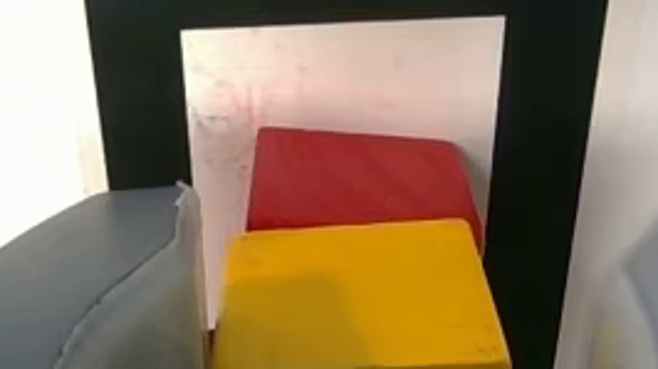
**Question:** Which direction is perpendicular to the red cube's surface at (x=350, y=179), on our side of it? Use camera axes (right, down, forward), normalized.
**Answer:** [0.09, -0.86, -0.50]

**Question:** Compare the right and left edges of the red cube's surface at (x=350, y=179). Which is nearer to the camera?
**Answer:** The left edge.

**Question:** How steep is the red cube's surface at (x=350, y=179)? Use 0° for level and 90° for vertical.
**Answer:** 85°.

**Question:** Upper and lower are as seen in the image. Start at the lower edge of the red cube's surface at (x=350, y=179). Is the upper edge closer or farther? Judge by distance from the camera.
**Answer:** Farther.

